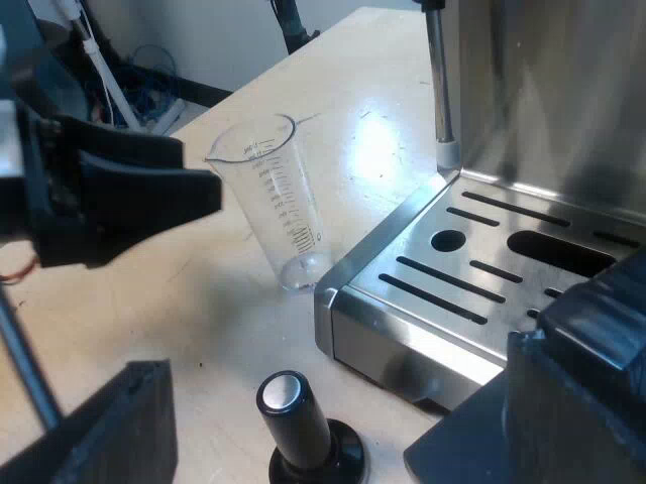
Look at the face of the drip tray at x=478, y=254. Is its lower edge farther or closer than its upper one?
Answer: Closer
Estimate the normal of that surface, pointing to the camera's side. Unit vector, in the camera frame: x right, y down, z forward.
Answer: x=-0.24, y=-0.74, z=-0.62
